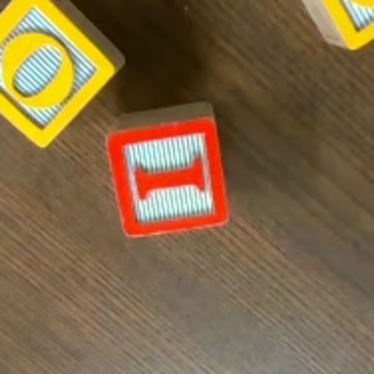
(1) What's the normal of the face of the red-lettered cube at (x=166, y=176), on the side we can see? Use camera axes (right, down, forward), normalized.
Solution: x=-0.01, y=0.26, z=-0.97
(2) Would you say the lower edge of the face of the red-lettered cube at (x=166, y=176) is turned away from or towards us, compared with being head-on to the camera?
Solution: away
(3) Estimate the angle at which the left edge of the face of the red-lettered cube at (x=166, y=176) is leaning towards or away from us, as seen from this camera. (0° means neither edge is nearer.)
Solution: 2° away
